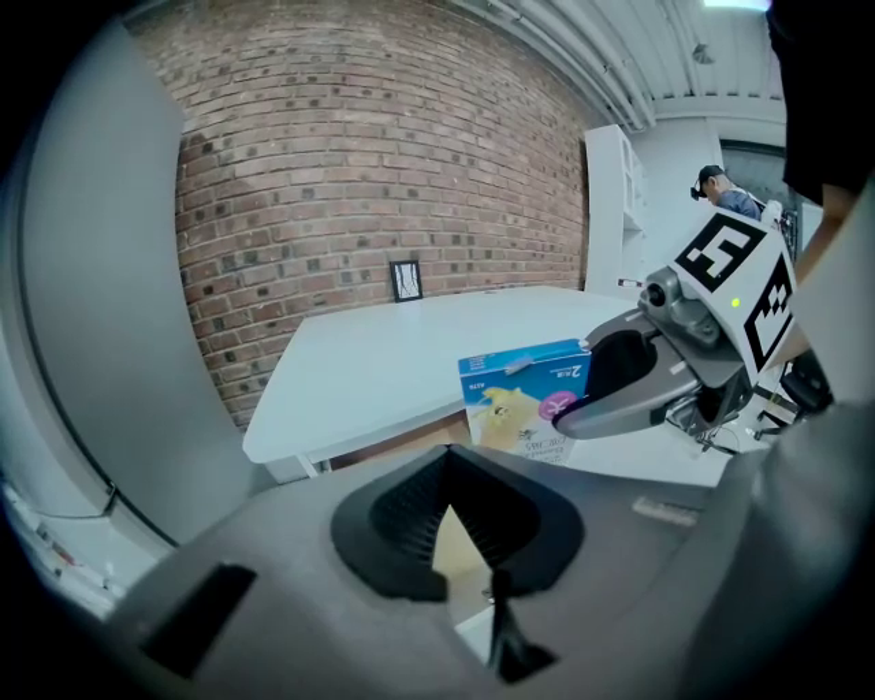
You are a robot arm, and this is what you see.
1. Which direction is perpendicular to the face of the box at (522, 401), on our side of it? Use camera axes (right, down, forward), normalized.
[-0.04, 0.46, -0.89]
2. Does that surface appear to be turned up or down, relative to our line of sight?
down
